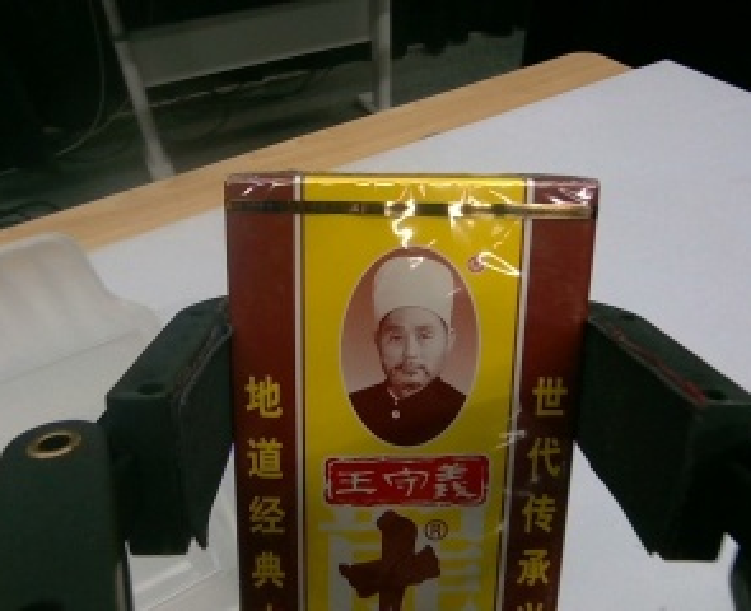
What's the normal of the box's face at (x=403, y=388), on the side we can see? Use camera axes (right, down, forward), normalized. x=0.05, y=0.22, z=-0.97
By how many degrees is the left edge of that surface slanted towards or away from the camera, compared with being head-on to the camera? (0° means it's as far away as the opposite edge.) towards by 6 deg
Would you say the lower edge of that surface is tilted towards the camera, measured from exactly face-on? no
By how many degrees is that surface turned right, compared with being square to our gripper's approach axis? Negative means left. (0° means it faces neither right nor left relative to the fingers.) 0
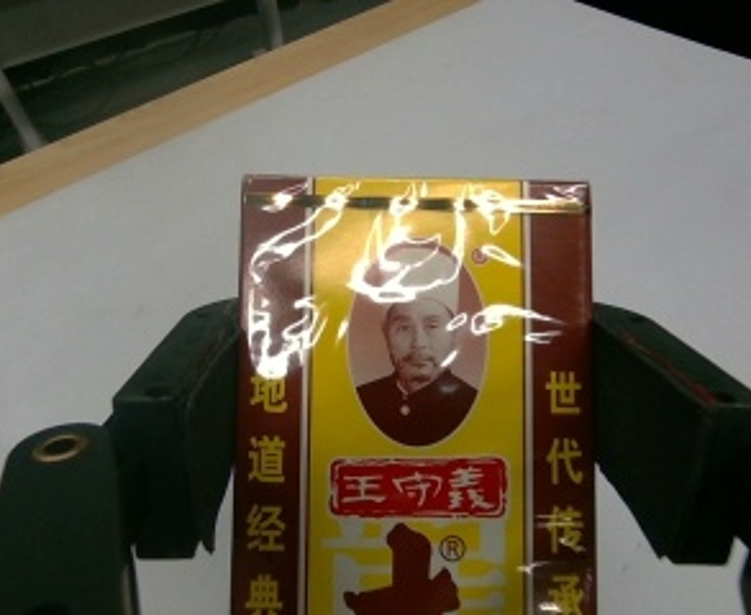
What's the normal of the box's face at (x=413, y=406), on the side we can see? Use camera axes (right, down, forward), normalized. x=0.04, y=-0.17, z=-0.98
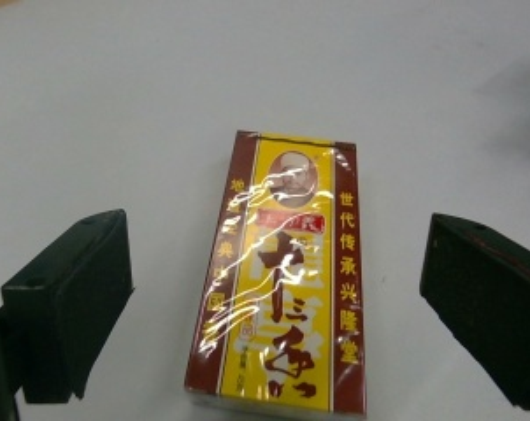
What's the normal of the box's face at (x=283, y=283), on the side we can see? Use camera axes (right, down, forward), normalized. x=0.07, y=-0.57, z=-0.82
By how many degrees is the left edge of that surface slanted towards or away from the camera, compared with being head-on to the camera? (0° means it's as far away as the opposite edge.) towards by 7 deg
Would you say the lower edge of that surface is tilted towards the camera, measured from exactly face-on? yes
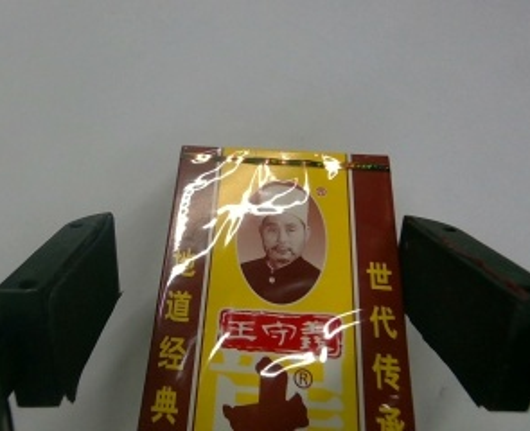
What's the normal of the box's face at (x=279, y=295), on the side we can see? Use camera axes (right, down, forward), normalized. x=0.06, y=-0.41, z=-0.91
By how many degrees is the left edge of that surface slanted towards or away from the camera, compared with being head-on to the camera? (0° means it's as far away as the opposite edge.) towards by 6 deg
